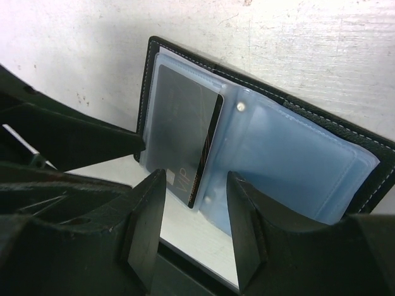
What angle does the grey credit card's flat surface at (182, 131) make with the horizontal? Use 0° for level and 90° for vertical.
1°
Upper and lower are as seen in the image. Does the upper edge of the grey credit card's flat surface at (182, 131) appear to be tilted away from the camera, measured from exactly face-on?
no
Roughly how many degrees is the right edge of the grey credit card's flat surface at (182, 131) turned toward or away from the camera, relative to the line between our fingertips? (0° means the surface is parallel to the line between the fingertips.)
39° toward the camera
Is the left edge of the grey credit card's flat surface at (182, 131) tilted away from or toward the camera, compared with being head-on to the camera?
away from the camera
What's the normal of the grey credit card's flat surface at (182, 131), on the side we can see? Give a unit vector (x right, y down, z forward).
x=-0.63, y=0.29, z=-0.72
